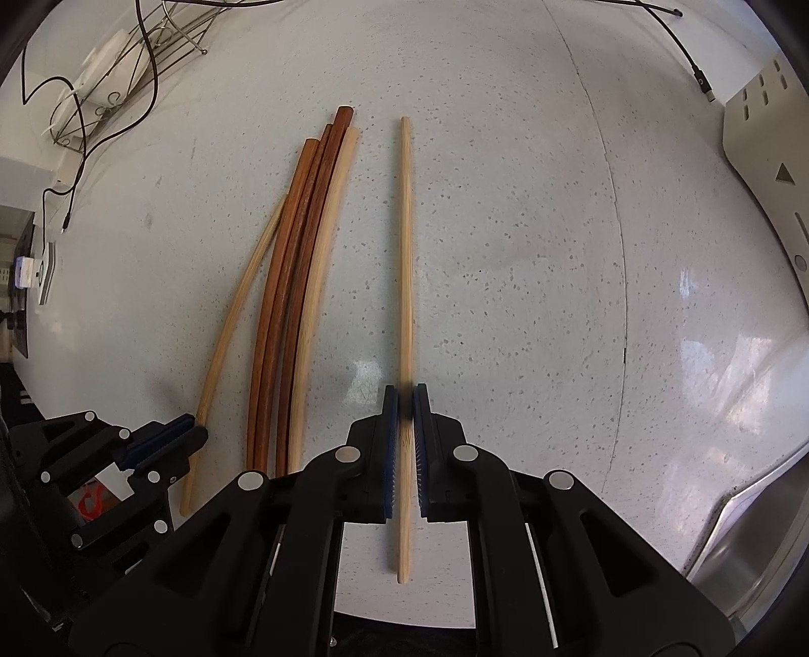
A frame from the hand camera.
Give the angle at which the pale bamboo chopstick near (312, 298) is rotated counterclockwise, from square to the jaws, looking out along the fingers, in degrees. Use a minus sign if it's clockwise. -10
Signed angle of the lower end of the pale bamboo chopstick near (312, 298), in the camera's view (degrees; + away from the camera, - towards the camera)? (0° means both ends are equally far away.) 2
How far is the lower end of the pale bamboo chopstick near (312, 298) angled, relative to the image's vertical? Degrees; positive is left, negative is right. 10
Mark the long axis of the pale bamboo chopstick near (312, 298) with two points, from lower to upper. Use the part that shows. (292, 473) and (353, 127)
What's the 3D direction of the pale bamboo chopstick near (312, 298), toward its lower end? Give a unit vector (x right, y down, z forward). x=-0.18, y=0.98, z=0.06
